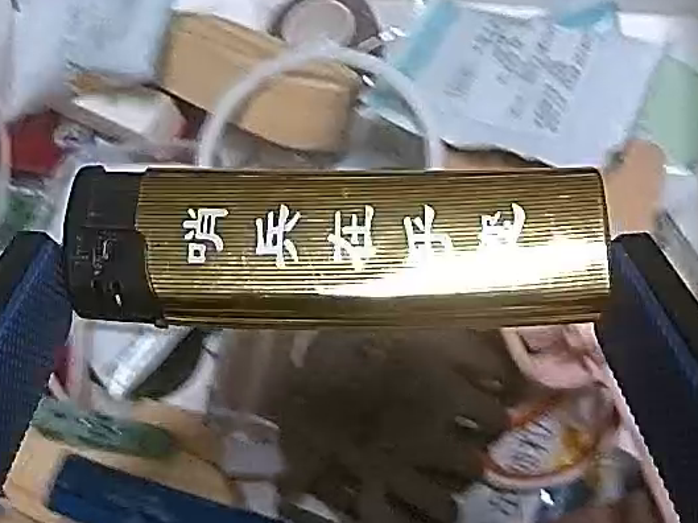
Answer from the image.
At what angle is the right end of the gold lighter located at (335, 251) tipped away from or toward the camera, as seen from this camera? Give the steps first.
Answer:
Ends: right (608, 241); left (63, 244)
Axis, left to right (right, down, forward): (1.00, -0.01, -0.01)
Result: 1 degree toward.
